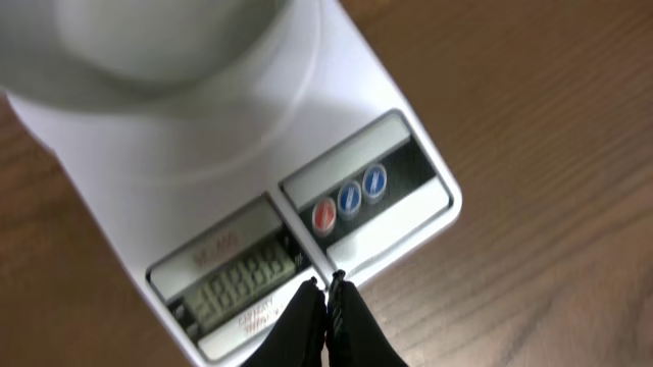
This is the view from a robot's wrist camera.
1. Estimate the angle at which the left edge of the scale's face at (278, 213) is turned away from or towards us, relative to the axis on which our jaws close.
Towards by 4°
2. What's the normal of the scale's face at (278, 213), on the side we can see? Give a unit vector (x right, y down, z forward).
x=0.07, y=0.02, z=-1.00
